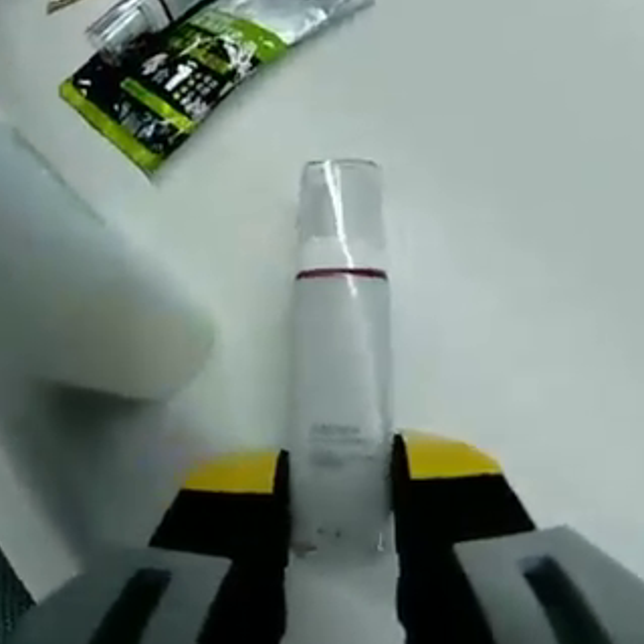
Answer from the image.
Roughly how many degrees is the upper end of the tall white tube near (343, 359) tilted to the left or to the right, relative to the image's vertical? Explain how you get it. Ends: upper (343, 160); lower (342, 556)
Result: 0 degrees
